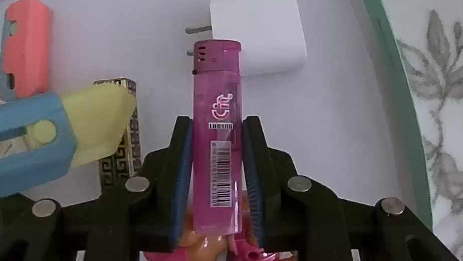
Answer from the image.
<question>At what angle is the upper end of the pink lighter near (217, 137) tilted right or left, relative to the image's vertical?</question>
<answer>0°</answer>
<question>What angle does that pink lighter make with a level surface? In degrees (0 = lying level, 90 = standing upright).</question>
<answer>0°</answer>
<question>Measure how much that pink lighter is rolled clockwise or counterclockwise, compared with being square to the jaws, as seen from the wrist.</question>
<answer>0°</answer>
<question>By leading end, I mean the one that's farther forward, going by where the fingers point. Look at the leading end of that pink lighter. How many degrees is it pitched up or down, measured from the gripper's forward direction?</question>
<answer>59° up</answer>
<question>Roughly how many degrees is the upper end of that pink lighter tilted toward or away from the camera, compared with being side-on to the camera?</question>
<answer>1° toward the camera</answer>
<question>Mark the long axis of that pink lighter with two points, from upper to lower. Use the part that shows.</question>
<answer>(217, 39) and (217, 234)</answer>
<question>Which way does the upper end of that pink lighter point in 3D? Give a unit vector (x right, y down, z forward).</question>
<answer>x=0.00, y=-1.00, z=0.00</answer>
